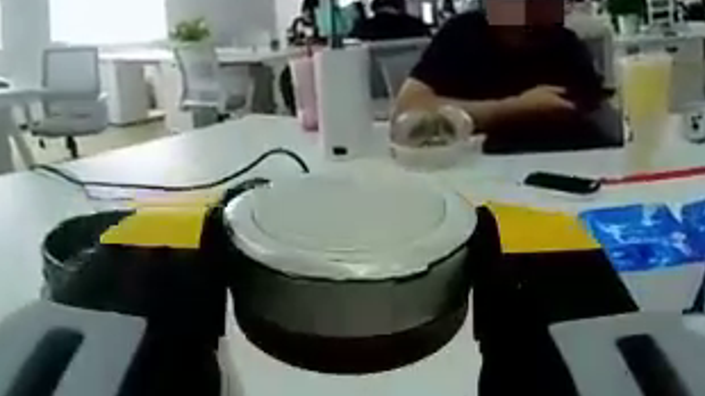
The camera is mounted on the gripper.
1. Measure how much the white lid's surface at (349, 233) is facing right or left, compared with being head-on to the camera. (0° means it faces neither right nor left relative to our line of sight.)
0 deg
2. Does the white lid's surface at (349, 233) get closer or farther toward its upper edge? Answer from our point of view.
farther
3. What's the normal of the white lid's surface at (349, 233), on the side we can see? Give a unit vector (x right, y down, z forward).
[0.00, -0.82, -0.58]
